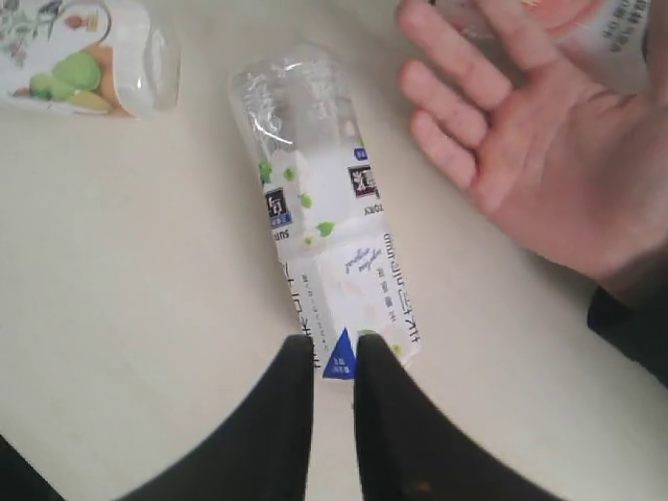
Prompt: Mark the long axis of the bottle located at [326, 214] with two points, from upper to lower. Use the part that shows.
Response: [277, 51] and [375, 373]

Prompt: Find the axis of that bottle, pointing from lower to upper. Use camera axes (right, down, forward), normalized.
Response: [-0.29, -0.96, 0.00]

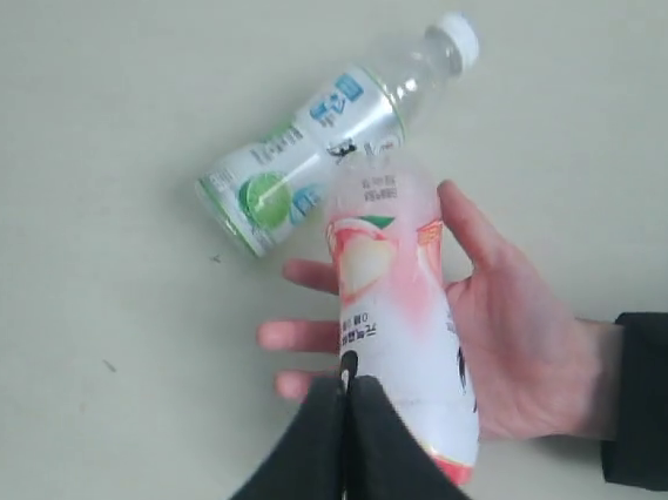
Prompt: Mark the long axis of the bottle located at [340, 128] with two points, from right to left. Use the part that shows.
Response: [467, 21] and [223, 226]

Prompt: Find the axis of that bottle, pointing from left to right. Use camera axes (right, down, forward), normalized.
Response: [0.74, -0.65, 0.19]

